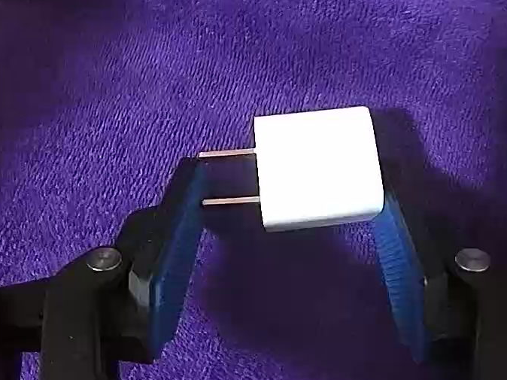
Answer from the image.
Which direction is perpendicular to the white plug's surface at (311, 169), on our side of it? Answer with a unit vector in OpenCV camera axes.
[-0.15, -0.17, -0.97]
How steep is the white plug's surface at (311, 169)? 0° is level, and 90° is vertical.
3 degrees
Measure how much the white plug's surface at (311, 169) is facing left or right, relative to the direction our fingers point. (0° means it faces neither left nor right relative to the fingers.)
Left by 6 degrees
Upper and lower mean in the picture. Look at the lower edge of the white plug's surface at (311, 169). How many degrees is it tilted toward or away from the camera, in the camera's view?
Toward the camera by 12 degrees
